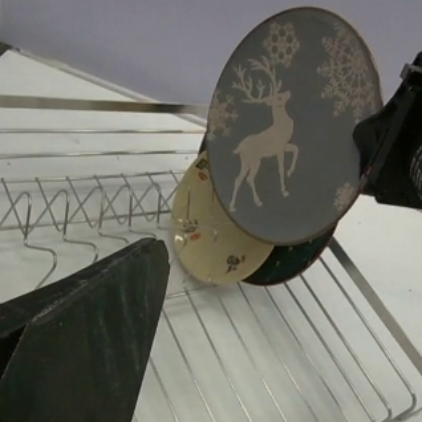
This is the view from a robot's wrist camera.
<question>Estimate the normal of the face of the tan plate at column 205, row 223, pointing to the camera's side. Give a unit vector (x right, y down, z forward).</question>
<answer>x=-0.64, y=-0.16, z=-0.75</answer>
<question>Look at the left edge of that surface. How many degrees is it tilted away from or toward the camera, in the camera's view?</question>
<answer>Away by 41 degrees.</answer>
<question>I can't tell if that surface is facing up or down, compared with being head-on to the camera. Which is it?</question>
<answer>Up.</answer>
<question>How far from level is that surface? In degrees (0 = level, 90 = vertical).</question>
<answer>68 degrees.</answer>
